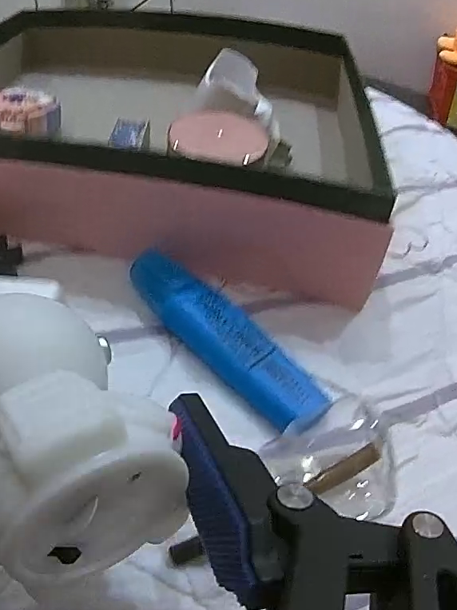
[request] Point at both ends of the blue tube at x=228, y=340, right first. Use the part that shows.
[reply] x=315, y=423 and x=137, y=258
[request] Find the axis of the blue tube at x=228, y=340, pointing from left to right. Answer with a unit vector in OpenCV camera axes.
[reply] x=0.70, y=0.59, z=-0.40
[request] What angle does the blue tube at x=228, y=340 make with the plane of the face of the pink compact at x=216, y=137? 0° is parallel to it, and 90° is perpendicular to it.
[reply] 2°
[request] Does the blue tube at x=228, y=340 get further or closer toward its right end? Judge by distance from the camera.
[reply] closer
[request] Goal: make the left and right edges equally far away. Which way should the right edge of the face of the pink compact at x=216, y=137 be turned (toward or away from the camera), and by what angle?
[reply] turn it toward the camera by 7°
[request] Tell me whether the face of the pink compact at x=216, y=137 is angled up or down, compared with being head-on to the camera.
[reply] up
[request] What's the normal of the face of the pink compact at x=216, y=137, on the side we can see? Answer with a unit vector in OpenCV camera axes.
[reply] x=0.13, y=-0.62, z=-0.77
